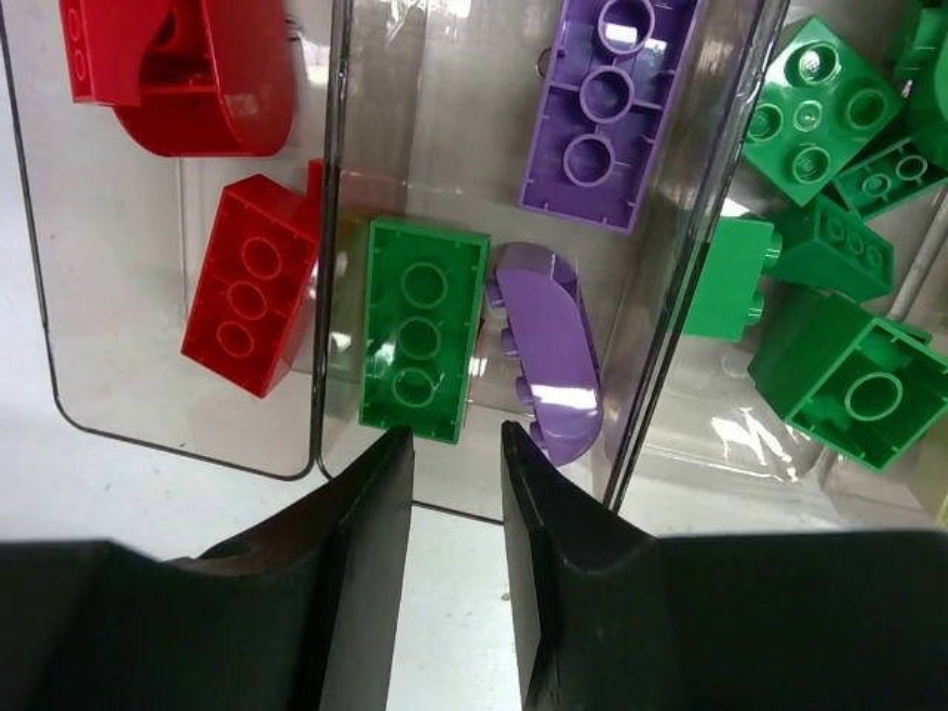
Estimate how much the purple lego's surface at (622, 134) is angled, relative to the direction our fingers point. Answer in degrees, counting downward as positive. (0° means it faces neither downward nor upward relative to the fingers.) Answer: -29
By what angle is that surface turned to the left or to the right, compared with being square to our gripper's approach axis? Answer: to the left by 12 degrees
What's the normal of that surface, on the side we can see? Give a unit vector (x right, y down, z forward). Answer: [-0.19, 0.35, -0.92]
